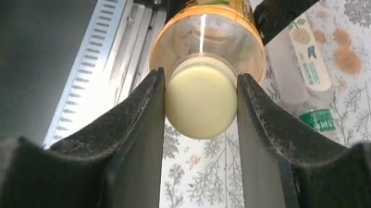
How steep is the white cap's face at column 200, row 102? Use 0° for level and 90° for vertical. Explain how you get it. Normal (right, down, forward): [-0.07, 0.38, -0.92]
Up: [0.12, -0.35, -0.93]
Result: 44°
